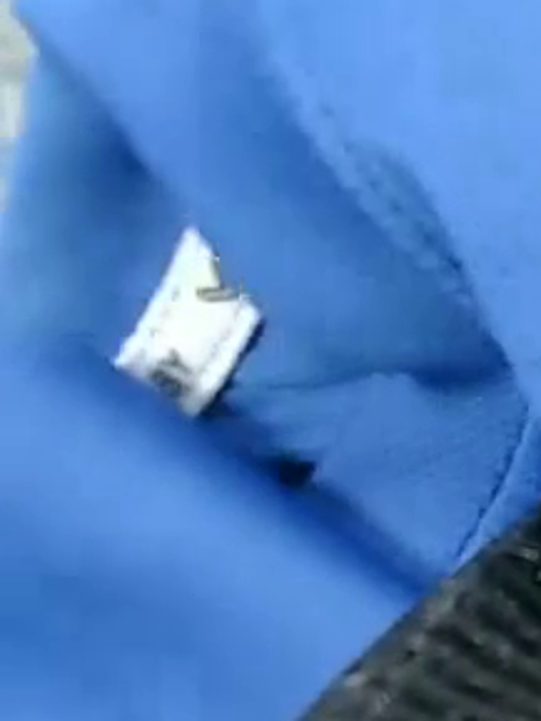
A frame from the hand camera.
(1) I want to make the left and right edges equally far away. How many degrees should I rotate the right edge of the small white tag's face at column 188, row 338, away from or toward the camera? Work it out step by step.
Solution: Normal (right, down, forward): (-0.38, -0.01, -0.92)
Result: turn it 26° away from the camera
